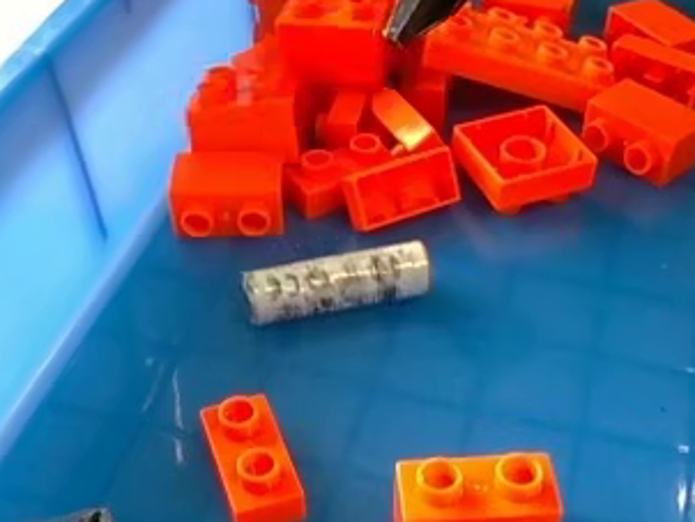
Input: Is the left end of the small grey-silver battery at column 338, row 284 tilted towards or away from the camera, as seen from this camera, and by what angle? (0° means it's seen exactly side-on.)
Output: 7° towards the camera
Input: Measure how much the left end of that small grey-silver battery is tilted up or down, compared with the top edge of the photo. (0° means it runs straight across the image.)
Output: 12° down
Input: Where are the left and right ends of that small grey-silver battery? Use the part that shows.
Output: column 247, row 303 and column 429, row 265
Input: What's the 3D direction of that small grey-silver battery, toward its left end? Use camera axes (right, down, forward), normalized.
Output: (-0.97, 0.19, -0.14)
